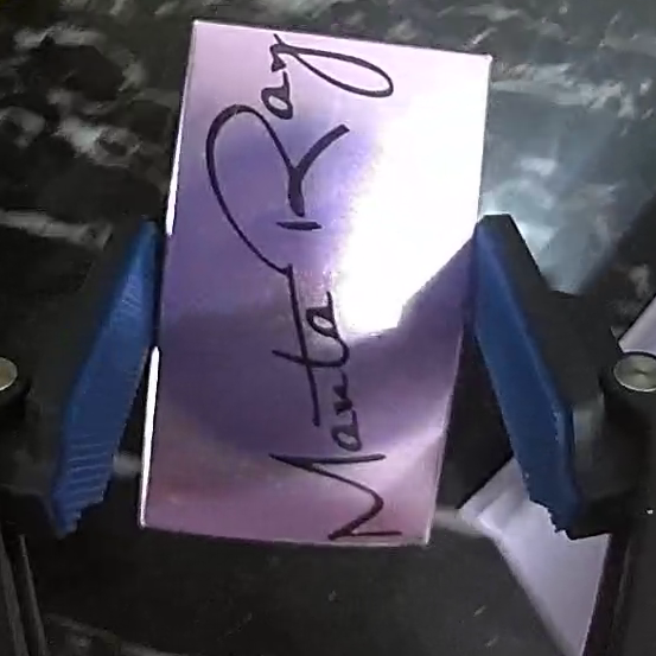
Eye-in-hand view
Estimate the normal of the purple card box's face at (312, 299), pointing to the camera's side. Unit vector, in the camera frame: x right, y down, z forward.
x=0.12, y=0.22, z=-0.97
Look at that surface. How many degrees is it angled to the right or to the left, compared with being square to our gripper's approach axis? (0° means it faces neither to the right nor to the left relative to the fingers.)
6° right.
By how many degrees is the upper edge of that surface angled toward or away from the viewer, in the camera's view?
10° toward.
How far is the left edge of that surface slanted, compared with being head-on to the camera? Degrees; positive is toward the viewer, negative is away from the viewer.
6
